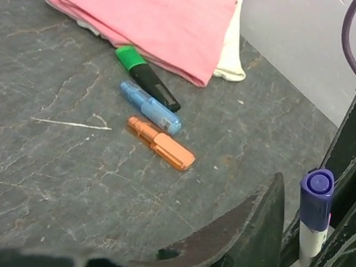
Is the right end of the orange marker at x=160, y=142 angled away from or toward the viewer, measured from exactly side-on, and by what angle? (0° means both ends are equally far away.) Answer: Toward by 15°
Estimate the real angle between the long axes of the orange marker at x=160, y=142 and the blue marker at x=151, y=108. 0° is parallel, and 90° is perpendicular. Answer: 6°
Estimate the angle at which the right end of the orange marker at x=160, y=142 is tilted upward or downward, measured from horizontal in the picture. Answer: Down by 39°
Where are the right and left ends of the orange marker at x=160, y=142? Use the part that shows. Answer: x=190, y=166 and x=129, y=117
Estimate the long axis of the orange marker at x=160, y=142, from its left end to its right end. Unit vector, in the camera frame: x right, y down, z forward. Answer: [0.74, 0.63, -0.25]
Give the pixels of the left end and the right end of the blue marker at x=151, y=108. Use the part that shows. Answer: x=121, y=83 and x=178, y=131
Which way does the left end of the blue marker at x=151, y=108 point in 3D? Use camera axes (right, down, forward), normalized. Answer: [-0.70, -0.63, 0.34]
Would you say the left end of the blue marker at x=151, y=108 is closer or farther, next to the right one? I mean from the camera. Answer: Farther
